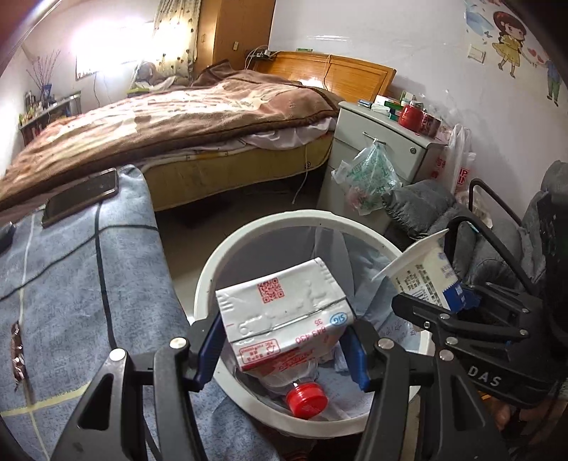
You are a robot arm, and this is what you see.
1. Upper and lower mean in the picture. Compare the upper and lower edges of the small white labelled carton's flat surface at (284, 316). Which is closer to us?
The lower edge
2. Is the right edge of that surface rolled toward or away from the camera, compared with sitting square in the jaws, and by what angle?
1° toward the camera
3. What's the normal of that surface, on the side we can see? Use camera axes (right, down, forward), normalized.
(0.01, -0.65, -0.76)
